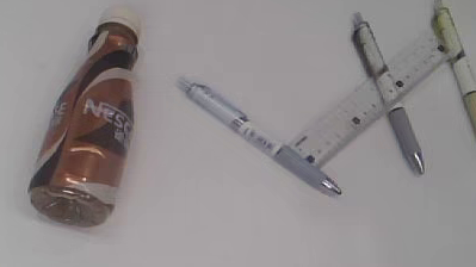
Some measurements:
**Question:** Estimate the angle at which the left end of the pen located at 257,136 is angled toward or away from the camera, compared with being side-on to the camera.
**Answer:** away from the camera by 2°

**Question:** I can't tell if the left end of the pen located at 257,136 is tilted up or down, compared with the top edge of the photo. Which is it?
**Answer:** up

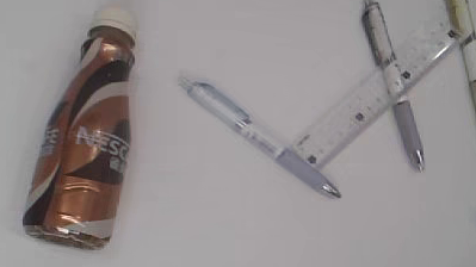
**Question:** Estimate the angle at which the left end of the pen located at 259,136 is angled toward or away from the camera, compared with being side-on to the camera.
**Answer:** toward the camera by 5°

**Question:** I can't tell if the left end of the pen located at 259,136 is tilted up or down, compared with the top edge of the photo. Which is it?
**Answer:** up

